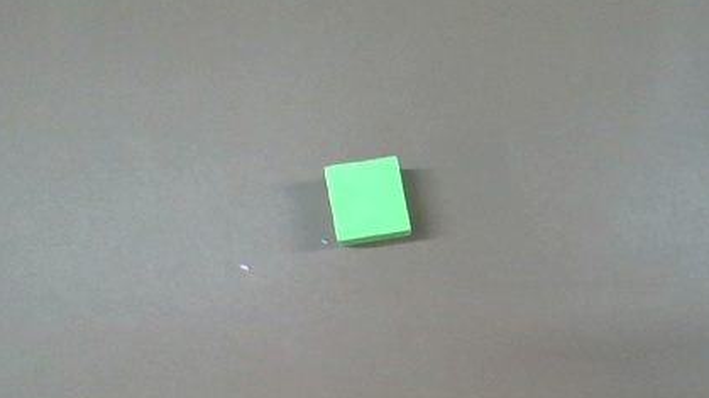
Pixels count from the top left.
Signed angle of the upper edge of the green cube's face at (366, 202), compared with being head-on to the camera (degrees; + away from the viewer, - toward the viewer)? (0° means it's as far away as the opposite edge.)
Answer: 6
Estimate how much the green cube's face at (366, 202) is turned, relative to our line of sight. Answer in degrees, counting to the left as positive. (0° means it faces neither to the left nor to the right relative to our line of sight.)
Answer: 2
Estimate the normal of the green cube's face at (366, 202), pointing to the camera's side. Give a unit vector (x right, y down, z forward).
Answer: [-0.06, -0.12, -0.99]
